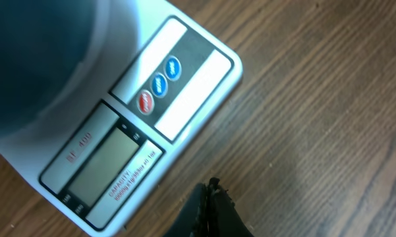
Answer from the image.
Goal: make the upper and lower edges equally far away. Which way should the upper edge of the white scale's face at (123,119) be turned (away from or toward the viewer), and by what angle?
turn it 4° toward the viewer
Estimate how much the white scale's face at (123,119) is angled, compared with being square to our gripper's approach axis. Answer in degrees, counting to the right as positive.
-2
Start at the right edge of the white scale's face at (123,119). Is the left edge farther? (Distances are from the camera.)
yes
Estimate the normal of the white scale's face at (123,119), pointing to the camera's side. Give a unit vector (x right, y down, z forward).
x=-0.09, y=-0.07, z=-0.99
